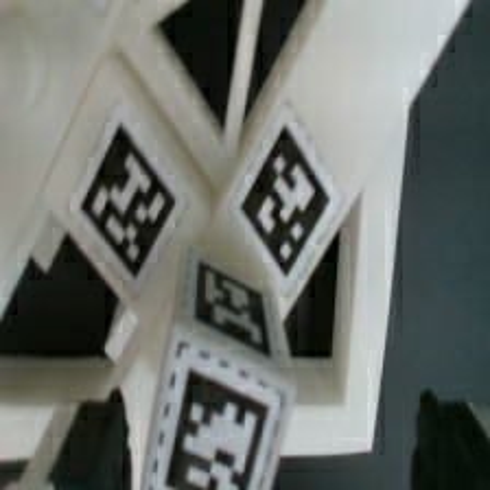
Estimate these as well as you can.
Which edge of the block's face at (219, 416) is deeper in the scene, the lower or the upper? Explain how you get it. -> Normal (right, down, forward): x=0.07, y=0.37, z=-0.93
Result: Lower
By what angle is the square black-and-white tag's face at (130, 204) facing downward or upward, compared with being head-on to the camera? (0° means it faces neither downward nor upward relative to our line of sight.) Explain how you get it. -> Normal (right, down, forward): x=0.07, y=0.35, z=-0.94
Result: Down by 17°
